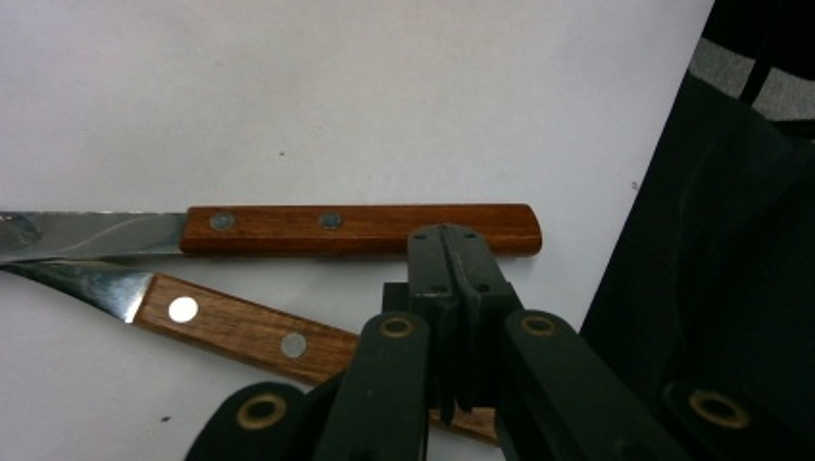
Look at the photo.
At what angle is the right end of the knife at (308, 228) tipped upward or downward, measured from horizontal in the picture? Upward by 3 degrees
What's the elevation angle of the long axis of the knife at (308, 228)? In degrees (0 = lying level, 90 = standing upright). 1 degree
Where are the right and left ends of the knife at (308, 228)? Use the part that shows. (540, 217) and (0, 244)
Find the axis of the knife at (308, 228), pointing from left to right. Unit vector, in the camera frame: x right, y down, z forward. [0.98, -0.05, 0.19]
